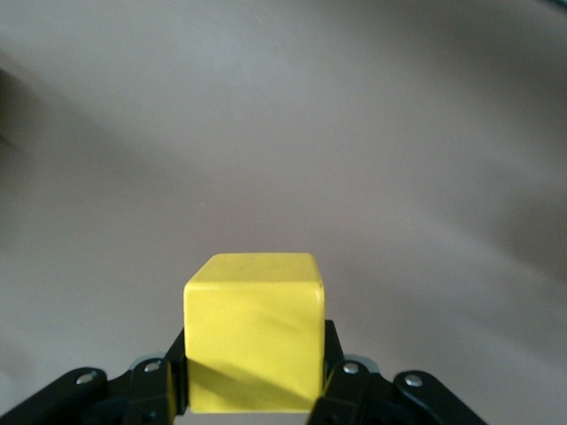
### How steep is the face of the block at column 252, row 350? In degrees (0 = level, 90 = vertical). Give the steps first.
Normal (right, down, forward): [0.02, 0.07, -1.00]
Up: [-0.15, 0.17, -0.97]
Result: 12 degrees

